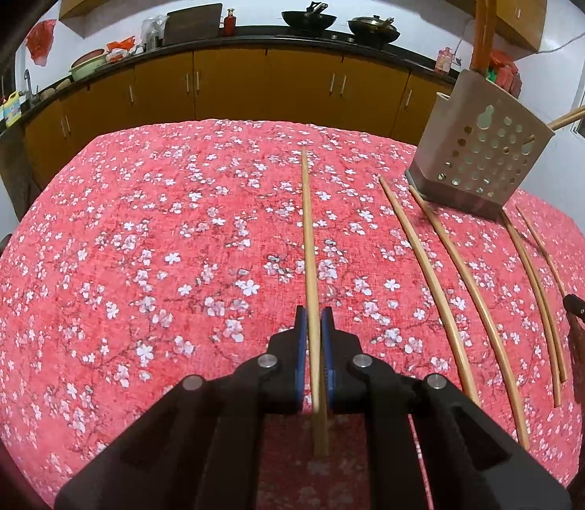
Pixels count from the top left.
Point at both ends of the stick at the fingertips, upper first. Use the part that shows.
column 304, row 148 and column 321, row 457
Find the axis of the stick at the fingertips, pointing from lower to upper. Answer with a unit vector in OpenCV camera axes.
x=0.01, y=-0.74, z=0.68
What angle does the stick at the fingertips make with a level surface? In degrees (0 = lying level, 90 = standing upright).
4 degrees
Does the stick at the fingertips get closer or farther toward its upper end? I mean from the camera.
Farther
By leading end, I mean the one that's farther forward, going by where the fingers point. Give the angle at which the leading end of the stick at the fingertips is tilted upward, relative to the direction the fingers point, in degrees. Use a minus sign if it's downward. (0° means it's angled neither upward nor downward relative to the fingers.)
32
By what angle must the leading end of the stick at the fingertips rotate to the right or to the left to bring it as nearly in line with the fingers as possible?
Turn it to the right by 3 degrees
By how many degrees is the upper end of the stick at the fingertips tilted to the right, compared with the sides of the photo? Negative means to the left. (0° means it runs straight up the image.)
-3
